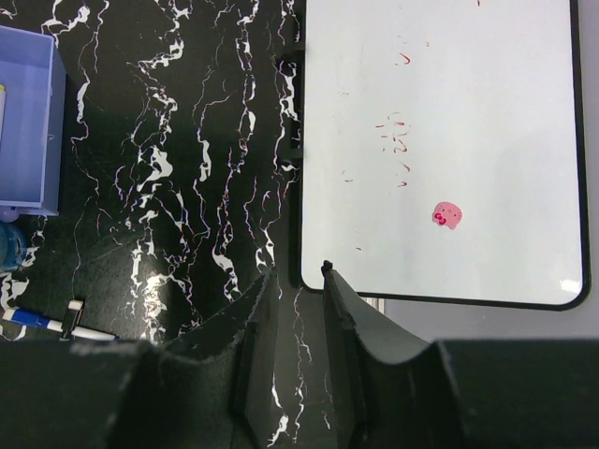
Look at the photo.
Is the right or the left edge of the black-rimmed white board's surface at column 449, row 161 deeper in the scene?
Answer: left
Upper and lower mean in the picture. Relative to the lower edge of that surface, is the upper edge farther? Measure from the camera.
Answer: yes
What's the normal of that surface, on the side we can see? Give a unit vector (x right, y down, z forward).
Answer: (-0.56, -0.09, -0.82)
